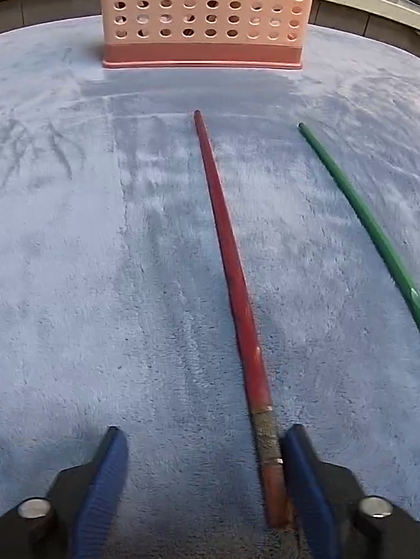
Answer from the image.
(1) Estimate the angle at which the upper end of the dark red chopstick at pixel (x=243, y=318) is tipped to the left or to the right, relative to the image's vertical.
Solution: 11° left
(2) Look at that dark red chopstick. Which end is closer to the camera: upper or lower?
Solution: lower
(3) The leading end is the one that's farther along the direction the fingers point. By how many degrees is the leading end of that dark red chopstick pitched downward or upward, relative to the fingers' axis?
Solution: 44° up
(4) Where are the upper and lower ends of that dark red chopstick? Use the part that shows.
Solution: (x=197, y=110) and (x=281, y=528)
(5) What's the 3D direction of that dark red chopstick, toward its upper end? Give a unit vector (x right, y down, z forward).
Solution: x=-0.13, y=-0.78, z=0.61
